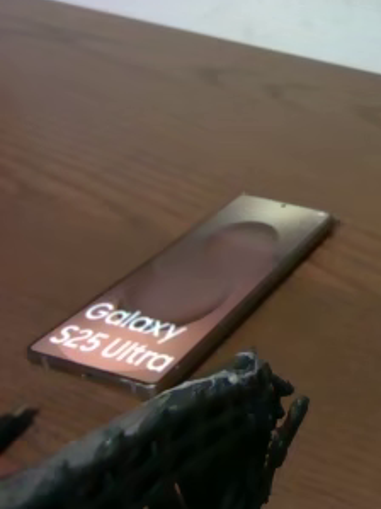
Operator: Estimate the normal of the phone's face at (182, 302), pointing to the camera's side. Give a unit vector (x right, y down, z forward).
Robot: (-0.21, -0.80, -0.57)
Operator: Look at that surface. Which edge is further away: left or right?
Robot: left
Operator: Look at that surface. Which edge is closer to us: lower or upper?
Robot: lower
